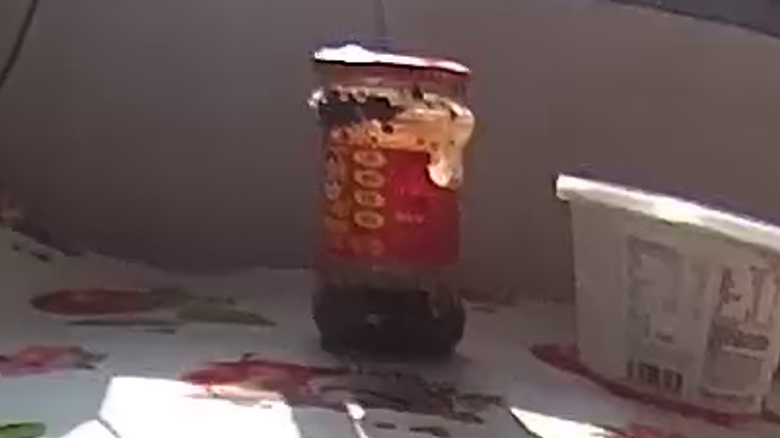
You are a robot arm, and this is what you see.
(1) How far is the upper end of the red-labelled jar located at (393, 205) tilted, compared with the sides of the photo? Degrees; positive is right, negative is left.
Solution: 3
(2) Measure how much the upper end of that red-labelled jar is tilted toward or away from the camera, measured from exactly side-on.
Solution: 6° toward the camera
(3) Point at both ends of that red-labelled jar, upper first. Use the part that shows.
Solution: (399, 52) and (382, 360)
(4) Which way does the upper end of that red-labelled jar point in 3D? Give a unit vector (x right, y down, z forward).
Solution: [0.10, -0.99, -0.11]
